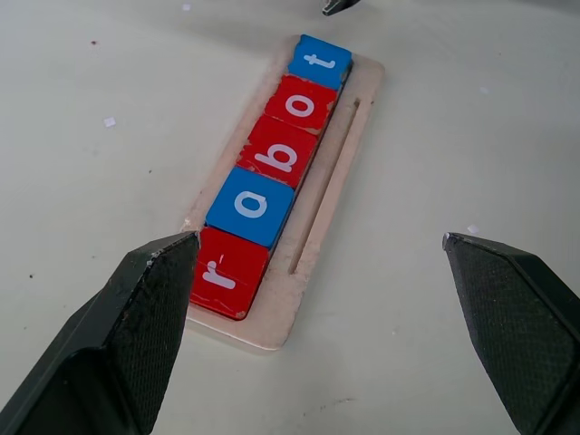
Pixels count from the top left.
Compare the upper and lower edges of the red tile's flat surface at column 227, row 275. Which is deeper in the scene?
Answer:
the upper edge
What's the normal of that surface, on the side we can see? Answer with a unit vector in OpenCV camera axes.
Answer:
(0.13, -0.40, -0.91)
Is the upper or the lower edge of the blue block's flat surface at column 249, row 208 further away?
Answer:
the upper edge
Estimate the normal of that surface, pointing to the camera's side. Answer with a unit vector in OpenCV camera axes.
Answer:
(0.14, -0.41, -0.90)
